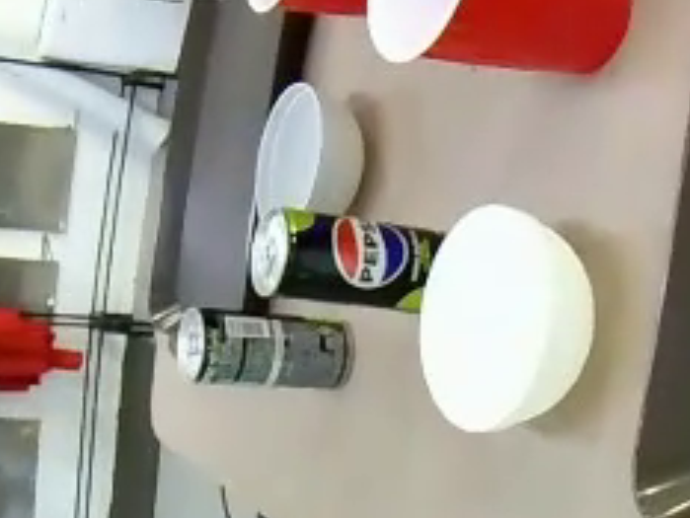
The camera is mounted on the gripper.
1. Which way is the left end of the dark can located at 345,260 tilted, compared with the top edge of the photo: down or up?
up
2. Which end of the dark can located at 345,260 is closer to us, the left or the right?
the left end
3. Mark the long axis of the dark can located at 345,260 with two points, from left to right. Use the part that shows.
252,248 and 437,274
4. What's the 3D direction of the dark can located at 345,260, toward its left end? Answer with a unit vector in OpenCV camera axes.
[-0.93, -0.14, -0.35]
